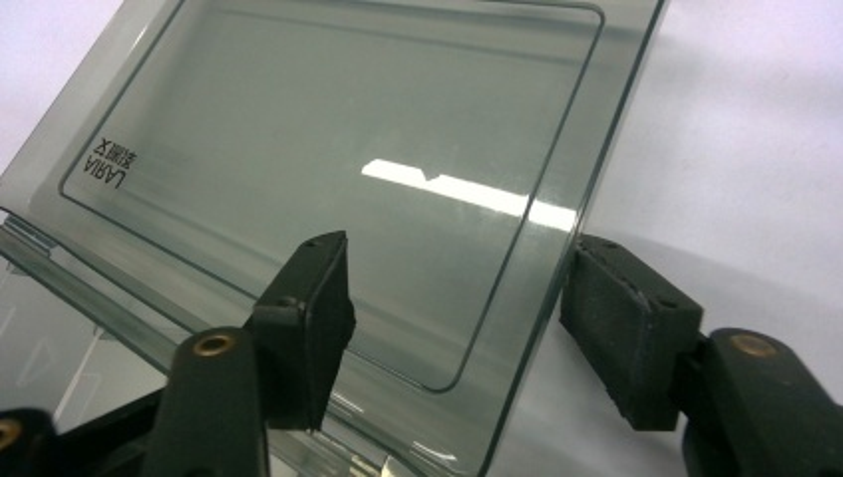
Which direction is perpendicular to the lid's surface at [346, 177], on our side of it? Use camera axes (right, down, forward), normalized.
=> [-0.32, -0.27, -0.91]
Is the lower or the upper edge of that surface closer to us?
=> Lower.
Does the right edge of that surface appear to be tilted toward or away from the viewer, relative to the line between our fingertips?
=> Toward.
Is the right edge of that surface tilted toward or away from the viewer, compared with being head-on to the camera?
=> Toward.
